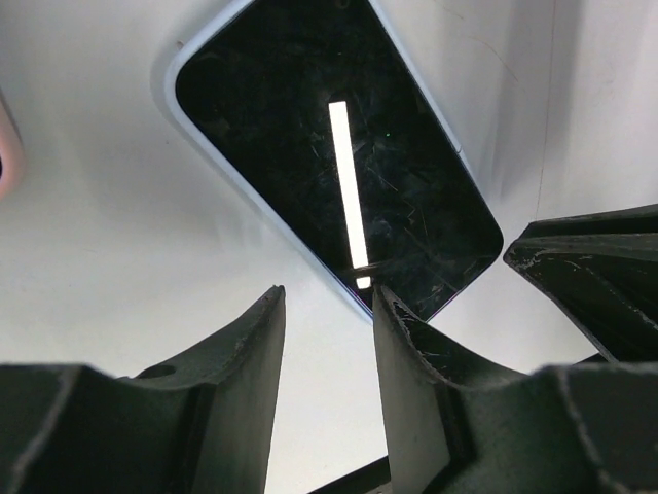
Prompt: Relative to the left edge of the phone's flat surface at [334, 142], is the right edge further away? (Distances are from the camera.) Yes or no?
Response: Yes.

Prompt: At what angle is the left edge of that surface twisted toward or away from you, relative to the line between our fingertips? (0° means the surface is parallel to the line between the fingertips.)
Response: Toward me by 22°.

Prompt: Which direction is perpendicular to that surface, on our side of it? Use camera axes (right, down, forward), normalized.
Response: x=0.37, y=0.35, z=-0.86

